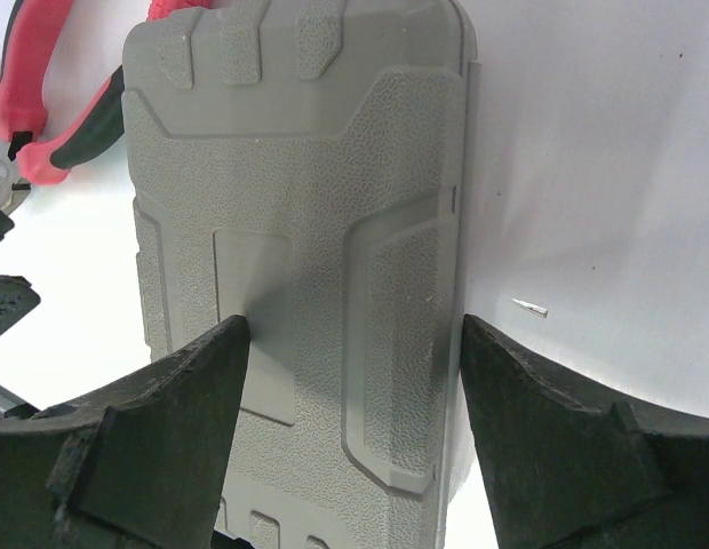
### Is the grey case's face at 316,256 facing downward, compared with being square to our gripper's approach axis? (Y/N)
N

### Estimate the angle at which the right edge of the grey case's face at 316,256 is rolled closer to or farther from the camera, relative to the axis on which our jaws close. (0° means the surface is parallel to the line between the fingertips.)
Closer by 25 degrees

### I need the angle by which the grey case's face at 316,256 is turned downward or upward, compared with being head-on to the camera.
Down by 12 degrees

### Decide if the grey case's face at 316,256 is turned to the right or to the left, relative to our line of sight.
Left

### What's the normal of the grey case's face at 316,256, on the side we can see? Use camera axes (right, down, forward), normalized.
x=-0.43, y=0.21, z=-0.88

